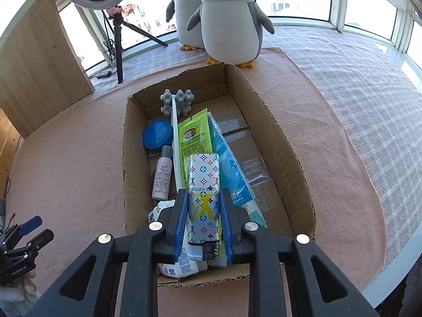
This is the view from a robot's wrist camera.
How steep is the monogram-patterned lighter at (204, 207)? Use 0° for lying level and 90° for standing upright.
13 deg.
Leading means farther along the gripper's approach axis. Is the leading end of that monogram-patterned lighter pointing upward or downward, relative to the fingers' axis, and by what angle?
Up by 59 deg.
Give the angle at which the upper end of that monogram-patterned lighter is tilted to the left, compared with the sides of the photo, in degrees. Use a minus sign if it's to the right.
-2
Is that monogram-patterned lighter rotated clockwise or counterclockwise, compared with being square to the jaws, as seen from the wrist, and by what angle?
CW by 2 deg.
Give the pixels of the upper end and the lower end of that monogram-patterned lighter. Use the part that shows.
(205, 153) and (202, 260)
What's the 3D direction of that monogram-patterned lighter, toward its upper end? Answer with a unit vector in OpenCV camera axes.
x=0.02, y=-0.97, z=0.24
